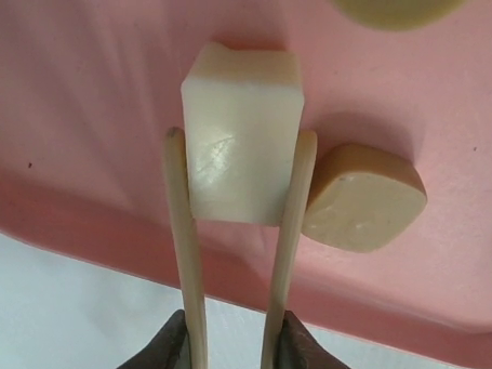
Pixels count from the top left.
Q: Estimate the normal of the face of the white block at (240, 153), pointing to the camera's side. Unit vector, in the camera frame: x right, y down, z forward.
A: (-0.10, 0.58, -0.81)
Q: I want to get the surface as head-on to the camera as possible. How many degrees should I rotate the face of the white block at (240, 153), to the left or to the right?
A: turn it 7 deg to the right
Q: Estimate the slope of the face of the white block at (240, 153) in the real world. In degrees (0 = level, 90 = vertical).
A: 12 deg
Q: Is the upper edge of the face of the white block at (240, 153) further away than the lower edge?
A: no
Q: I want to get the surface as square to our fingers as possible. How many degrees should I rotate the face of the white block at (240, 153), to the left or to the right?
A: turn it 6 deg to the right
